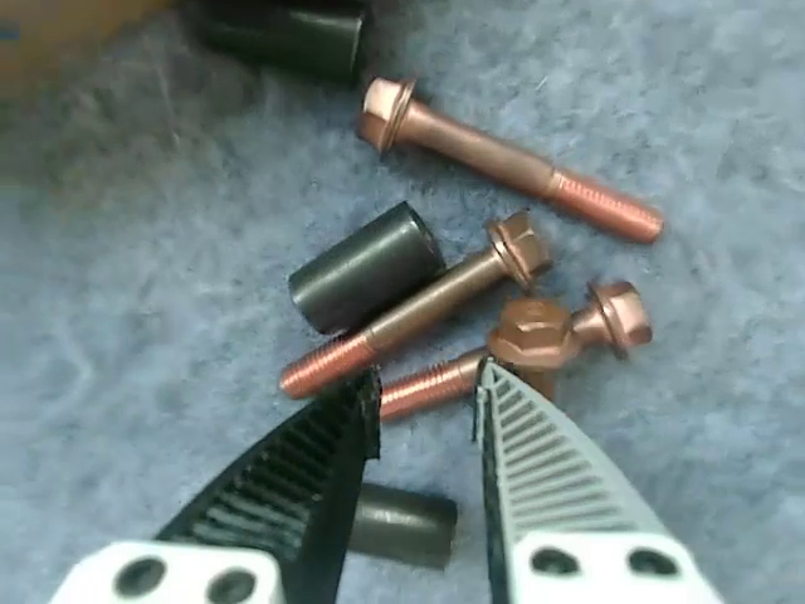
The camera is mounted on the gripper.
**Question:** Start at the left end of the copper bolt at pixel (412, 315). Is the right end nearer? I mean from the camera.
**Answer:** yes

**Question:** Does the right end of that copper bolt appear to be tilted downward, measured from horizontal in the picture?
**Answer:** no

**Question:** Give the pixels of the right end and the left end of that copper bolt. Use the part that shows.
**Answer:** (541, 237) and (284, 392)

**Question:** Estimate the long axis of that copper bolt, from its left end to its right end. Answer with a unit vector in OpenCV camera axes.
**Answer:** x=0.83, y=-0.51, z=-0.23

